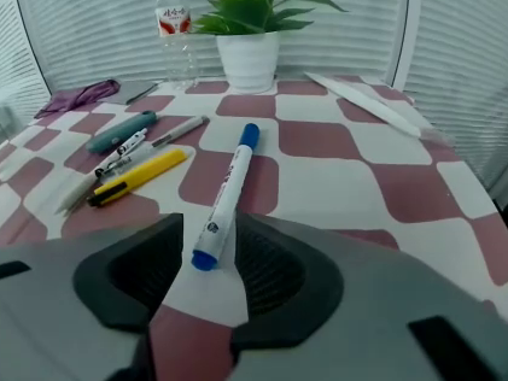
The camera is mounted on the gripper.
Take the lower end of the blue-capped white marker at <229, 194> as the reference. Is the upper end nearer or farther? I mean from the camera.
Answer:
farther
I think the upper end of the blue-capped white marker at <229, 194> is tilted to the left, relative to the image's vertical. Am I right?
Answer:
no
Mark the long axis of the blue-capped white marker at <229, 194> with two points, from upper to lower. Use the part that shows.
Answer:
<254, 124> and <199, 269>
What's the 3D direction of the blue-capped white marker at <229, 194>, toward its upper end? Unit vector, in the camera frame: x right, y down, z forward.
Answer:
x=0.20, y=-0.79, z=0.58
